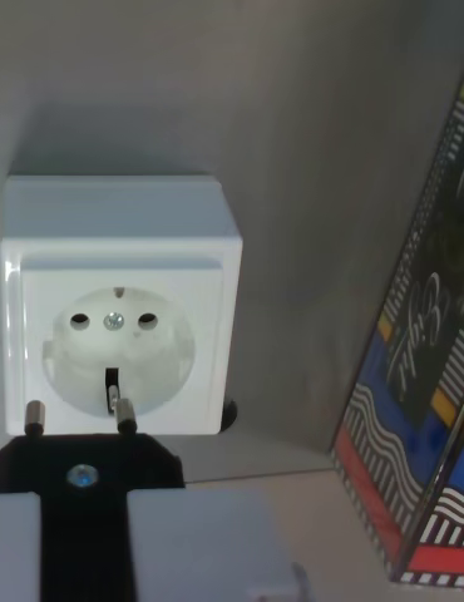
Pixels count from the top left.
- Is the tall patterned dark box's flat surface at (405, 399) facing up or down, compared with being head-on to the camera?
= up
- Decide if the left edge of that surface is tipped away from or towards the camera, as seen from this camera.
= away from the camera
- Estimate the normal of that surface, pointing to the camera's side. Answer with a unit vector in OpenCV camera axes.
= (-0.96, -0.11, -0.28)
